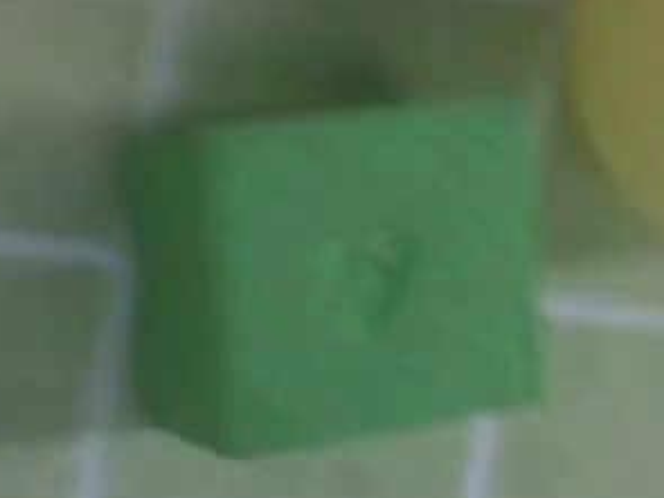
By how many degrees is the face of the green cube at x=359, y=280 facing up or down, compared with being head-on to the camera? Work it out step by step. Normal (right, down, forward): x=0.34, y=-0.01, z=-0.94
Result: 0°.
